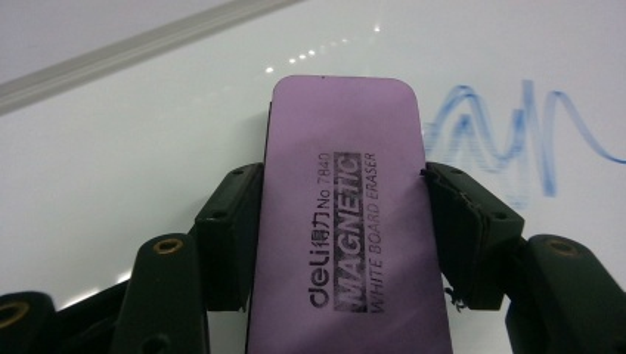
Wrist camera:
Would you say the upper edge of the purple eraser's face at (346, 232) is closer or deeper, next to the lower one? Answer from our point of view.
deeper
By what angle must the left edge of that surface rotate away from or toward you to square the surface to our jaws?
0 degrees
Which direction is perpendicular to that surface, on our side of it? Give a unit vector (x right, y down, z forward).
(0.01, -0.43, -0.90)
